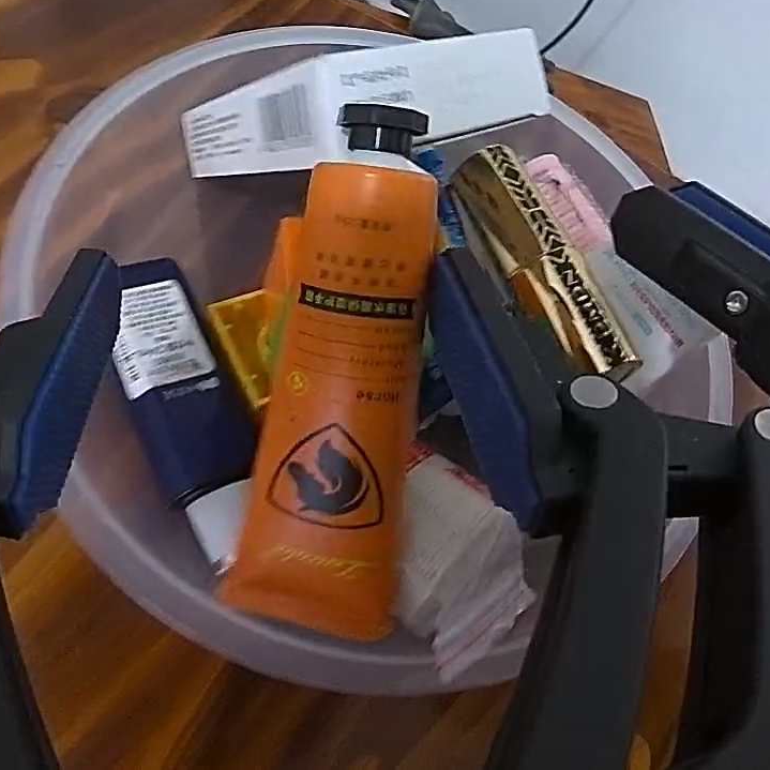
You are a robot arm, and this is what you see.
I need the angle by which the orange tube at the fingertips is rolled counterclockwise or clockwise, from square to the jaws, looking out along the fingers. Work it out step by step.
Ends: upper [387, 106]; lower [296, 631]
Axis, lower to upper (right, down, forward): (0.15, -0.97, -0.18)
Fingers: (-0.17, -0.65, 0.74)
Result: 10° clockwise
